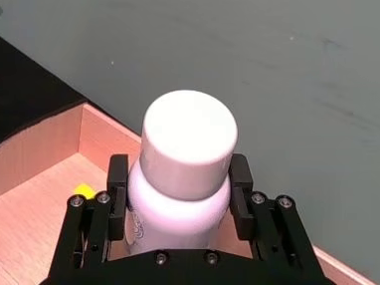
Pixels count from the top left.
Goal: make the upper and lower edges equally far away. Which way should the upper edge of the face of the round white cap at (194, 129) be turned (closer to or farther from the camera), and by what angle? Turn it 43 degrees closer to the camera.
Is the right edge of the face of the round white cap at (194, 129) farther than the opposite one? Yes.
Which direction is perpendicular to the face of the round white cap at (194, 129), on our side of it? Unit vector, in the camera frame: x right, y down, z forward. (0.12, -0.65, -0.75)
